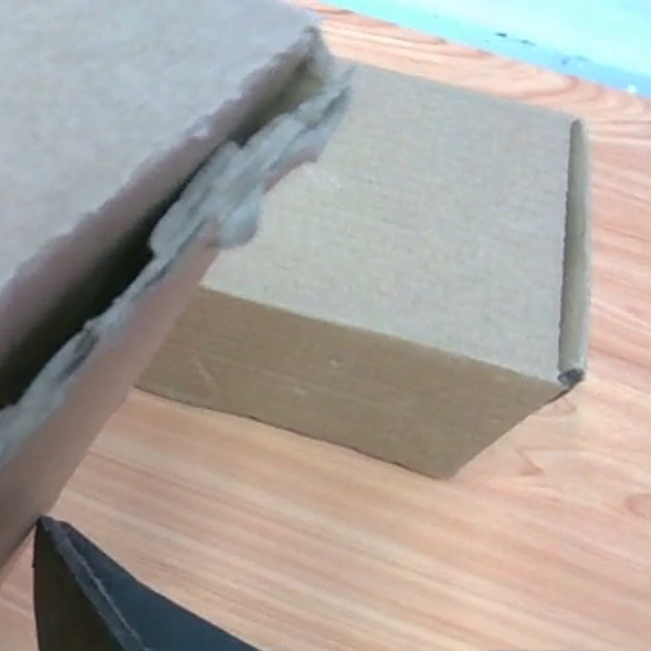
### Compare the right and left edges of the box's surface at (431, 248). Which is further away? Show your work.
Normal (right, down, forward): [0.42, -0.47, -0.78]
Result: right

